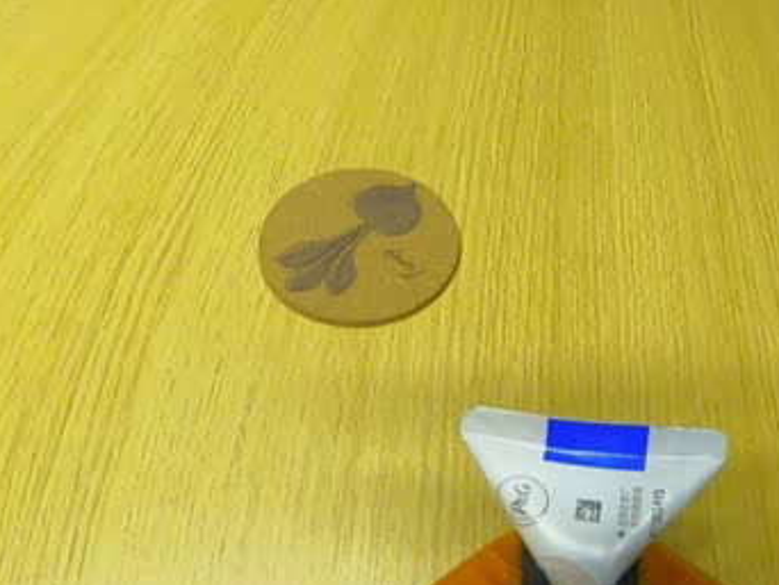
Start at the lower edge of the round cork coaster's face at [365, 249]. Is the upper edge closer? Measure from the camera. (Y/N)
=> N
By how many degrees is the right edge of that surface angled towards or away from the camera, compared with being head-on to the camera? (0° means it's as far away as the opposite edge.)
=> 1° towards the camera
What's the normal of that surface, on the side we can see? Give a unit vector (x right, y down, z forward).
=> x=0.00, y=-0.56, z=-0.83
